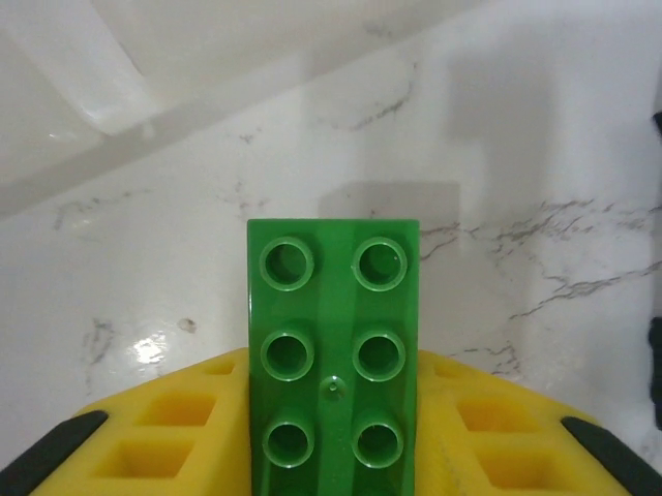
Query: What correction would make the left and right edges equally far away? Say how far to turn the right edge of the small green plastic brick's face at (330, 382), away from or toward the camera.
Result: Turn it 1° away from the camera
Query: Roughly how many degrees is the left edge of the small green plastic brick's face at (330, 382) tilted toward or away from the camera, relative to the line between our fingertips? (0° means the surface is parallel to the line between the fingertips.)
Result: 0°
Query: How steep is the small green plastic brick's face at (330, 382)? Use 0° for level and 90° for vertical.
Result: 3°
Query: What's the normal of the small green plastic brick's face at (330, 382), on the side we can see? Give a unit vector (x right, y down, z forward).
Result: x=-0.01, y=0.06, z=-1.00
